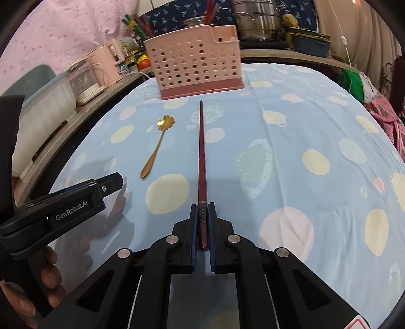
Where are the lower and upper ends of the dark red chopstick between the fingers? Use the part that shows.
(203, 251) and (201, 100)

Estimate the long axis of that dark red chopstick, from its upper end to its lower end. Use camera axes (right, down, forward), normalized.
(0.01, 0.70, -0.72)

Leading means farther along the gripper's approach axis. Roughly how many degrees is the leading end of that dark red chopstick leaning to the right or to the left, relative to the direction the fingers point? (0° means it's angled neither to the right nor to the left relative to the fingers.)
left by 1 degree

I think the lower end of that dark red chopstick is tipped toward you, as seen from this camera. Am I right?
yes

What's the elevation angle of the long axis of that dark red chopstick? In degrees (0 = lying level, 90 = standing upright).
3 degrees

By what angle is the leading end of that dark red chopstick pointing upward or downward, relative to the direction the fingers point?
up by 31 degrees

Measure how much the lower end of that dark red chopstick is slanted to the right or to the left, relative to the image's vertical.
right by 1 degree

